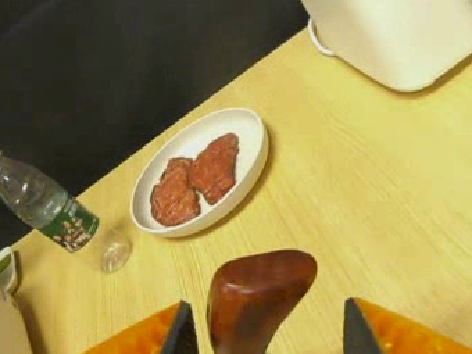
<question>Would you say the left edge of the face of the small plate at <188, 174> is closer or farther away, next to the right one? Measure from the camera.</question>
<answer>farther away</answer>
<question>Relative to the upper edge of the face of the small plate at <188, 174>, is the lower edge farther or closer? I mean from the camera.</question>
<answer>closer</answer>
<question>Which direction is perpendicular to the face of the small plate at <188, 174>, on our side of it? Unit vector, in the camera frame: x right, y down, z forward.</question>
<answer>(-0.56, -0.58, -0.59)</answer>
